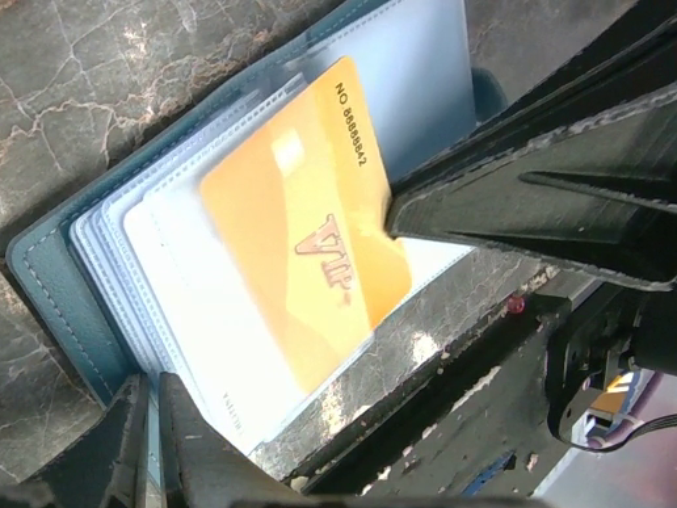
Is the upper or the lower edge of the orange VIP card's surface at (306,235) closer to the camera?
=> upper
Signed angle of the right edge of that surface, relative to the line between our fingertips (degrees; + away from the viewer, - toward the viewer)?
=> 31
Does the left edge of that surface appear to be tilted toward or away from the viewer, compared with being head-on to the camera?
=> toward
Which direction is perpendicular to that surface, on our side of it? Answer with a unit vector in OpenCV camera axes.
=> x=0.75, y=0.21, z=-0.63
